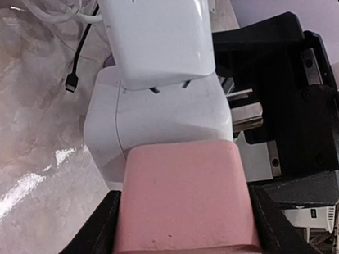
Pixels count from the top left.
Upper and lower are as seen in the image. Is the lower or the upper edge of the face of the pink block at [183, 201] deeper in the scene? the upper edge
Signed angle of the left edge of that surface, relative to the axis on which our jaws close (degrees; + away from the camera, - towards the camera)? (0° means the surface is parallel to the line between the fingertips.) 5
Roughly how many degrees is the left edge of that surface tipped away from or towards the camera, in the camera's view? away from the camera by 7 degrees
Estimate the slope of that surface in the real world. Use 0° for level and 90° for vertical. 72 degrees
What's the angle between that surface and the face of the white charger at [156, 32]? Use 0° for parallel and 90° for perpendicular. 88 degrees
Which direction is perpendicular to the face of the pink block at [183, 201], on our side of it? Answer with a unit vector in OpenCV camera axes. [-0.13, -0.74, -0.66]
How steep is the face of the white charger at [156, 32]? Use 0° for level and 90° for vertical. 64 degrees
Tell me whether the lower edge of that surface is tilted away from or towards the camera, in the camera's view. away from the camera
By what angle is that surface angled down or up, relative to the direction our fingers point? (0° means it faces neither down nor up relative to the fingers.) up by 1 degree
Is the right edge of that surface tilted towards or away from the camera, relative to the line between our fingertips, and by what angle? away from the camera by 3 degrees
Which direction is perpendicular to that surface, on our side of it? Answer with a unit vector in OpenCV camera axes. [0.02, 0.62, -0.78]
